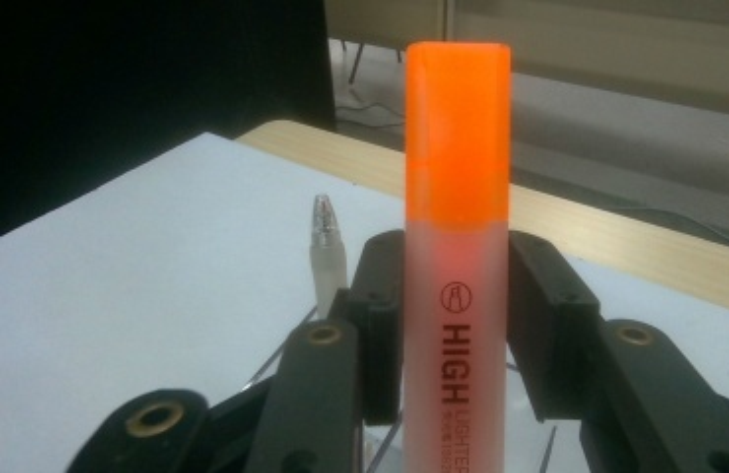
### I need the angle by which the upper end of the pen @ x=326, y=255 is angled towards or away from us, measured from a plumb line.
Away by 30 degrees

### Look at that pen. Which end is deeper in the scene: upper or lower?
Lower

